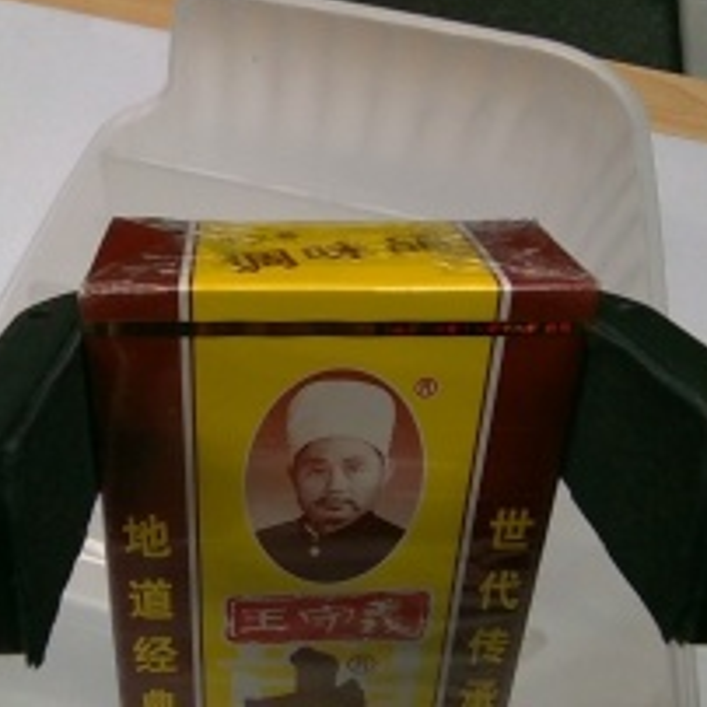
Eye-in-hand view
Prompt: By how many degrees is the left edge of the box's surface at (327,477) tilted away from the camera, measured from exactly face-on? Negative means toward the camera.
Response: -6

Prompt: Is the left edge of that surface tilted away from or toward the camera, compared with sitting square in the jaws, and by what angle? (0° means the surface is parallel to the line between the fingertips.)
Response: 1 deg toward

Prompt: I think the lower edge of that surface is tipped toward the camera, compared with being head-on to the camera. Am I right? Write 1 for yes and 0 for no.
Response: 0

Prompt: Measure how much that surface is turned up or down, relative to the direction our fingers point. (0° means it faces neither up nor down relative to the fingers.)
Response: 1 deg down

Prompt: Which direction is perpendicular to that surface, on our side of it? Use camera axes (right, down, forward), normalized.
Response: x=0.13, y=0.41, z=-0.90

